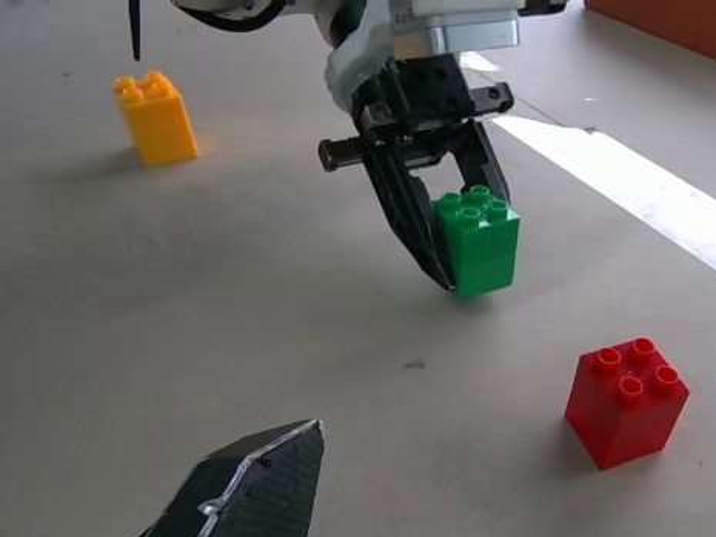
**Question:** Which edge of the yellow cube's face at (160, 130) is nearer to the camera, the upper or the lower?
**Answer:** upper

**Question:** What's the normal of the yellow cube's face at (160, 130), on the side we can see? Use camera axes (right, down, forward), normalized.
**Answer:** [0.36, 0.47, -0.80]

